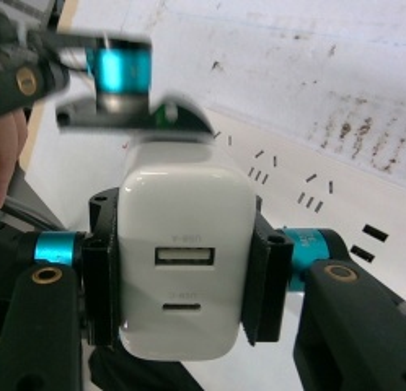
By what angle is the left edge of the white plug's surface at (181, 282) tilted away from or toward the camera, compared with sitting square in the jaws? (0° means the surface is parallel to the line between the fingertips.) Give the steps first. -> Normal (right, down, forward): [0.15, 0.29, -0.94]
Line between the fingertips: [0.98, 0.01, 0.20]
Result: 2° away from the camera
